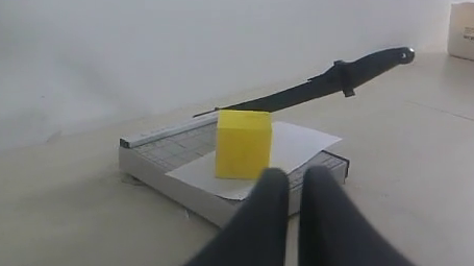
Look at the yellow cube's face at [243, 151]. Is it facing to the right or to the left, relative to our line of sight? Left.
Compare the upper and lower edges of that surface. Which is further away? Lower.
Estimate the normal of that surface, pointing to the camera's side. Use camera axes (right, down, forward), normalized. x=-0.20, y=0.38, z=-0.90
